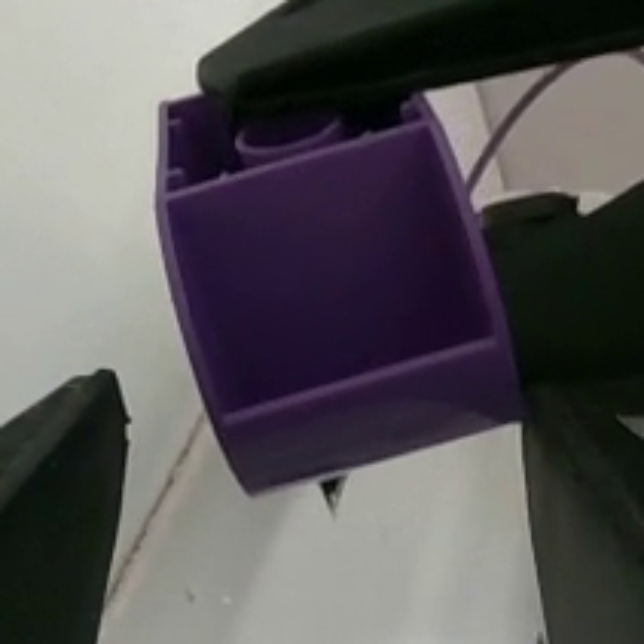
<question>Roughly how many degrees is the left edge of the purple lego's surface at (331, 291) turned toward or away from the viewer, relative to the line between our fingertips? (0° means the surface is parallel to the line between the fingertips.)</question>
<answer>0 degrees.</answer>
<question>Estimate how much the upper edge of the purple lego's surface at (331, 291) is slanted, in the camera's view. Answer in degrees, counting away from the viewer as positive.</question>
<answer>-7</answer>
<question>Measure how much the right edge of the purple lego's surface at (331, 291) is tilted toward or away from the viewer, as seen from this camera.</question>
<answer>Toward by 1 degree.</answer>
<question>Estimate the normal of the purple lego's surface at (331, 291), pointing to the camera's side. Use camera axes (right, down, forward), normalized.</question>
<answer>(-0.03, 0.14, -0.99)</answer>
